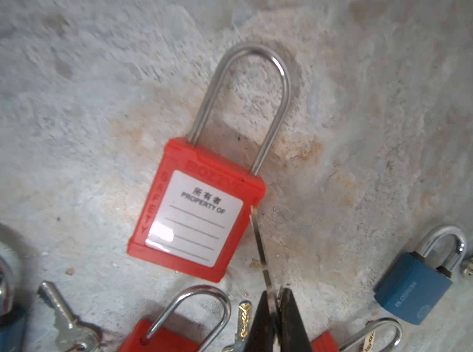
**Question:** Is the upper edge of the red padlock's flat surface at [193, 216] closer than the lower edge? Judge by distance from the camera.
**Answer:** yes

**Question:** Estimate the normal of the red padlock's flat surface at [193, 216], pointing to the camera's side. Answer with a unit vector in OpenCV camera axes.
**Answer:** (0.00, 0.23, -0.97)

